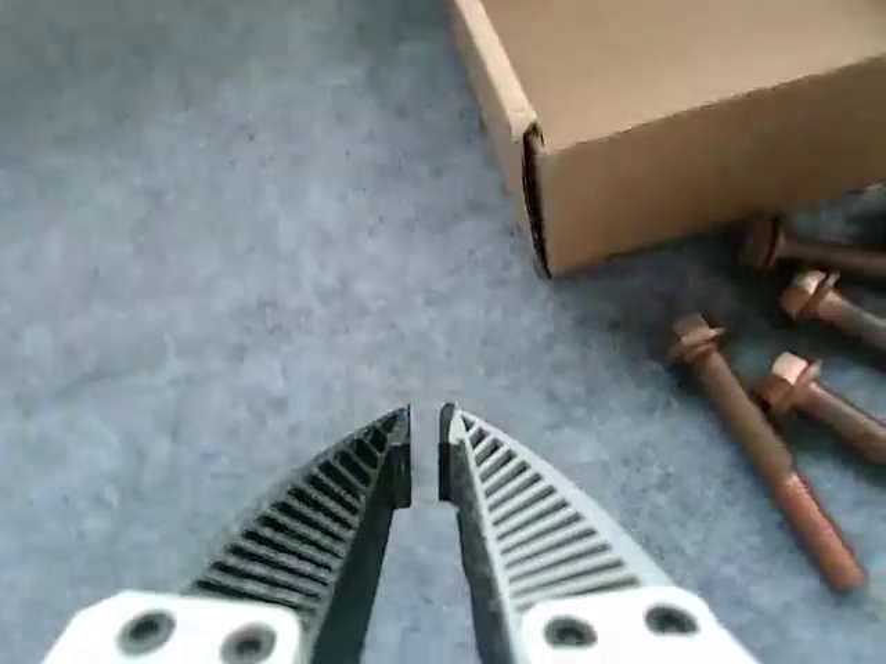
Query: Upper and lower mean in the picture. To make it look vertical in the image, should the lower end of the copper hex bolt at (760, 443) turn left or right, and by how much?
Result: Turn it left by 33°
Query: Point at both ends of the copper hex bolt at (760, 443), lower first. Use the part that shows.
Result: (853, 589) and (679, 319)
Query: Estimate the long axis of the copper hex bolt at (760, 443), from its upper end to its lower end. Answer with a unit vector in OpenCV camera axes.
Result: [0.38, 0.83, -0.39]
